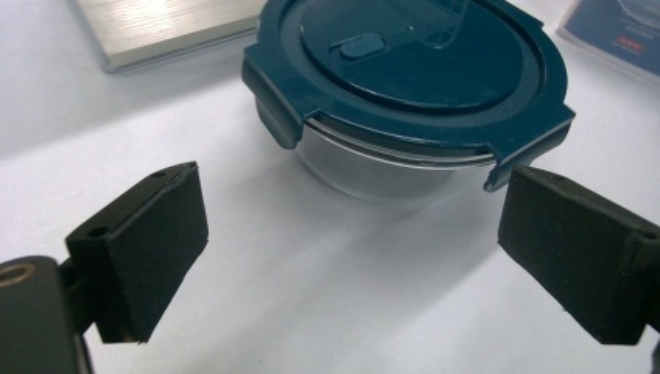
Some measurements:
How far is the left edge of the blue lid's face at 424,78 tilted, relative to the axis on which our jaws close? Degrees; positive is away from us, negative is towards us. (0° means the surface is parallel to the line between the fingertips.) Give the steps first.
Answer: Normal (right, down, forward): [0.10, -0.53, -0.84]
Line between the fingertips: [1.00, 0.00, 0.00]
Result: -6
